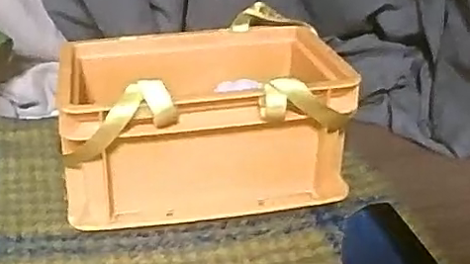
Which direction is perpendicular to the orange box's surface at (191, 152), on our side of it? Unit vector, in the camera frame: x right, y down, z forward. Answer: x=0.25, y=0.53, z=-0.81
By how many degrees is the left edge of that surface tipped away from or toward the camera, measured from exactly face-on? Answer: Toward by 13°.
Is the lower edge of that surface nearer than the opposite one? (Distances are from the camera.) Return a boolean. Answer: False
